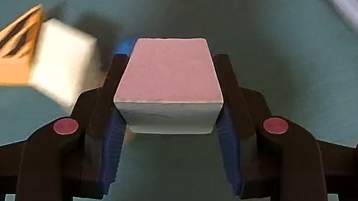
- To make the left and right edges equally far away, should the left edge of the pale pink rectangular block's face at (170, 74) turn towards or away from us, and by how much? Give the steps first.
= Normal (right, down, forward): [0.03, -0.80, -0.60]
Result: turn it 2 degrees away from us
